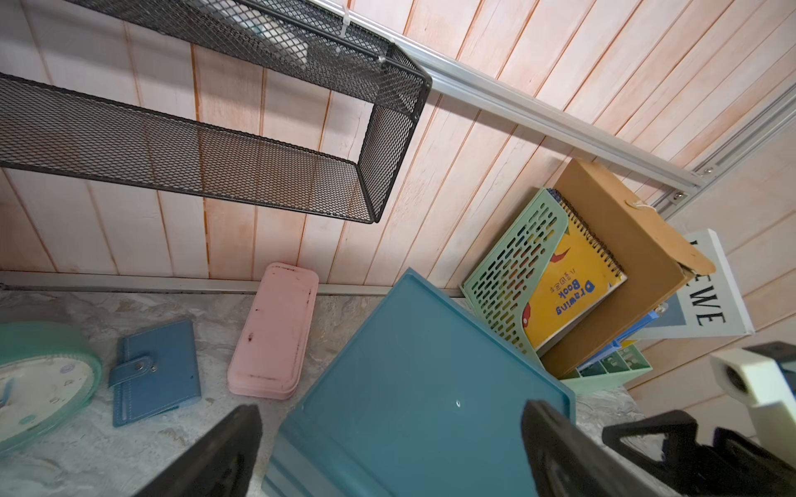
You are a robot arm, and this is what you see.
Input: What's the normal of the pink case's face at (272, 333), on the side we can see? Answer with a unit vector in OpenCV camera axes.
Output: x=0.37, y=-0.69, z=-0.63
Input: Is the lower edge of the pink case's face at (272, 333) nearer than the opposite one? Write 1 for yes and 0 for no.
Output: 1
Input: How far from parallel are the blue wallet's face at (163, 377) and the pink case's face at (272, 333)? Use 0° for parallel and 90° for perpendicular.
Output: 7°
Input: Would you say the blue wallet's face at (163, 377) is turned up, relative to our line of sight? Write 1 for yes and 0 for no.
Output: 1
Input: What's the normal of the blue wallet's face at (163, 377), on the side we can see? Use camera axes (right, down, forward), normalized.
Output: x=0.28, y=-0.66, z=-0.70
